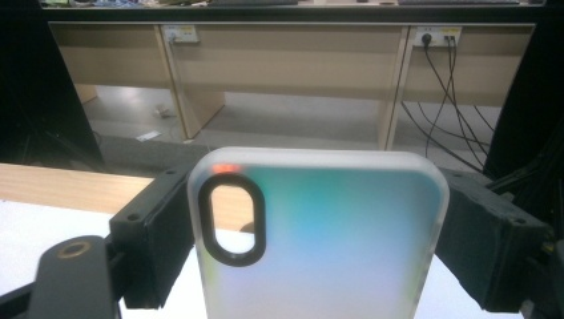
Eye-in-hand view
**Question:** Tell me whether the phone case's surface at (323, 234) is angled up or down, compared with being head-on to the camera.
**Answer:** Down

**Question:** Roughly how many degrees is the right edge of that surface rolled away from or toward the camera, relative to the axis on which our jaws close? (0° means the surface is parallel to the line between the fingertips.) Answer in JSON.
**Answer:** {"direction": "toward", "degrees": 2}

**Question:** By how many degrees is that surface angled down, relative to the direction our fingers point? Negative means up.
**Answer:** 4

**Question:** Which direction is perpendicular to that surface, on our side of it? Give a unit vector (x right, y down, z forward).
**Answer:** (-0.02, 0.37, -0.93)

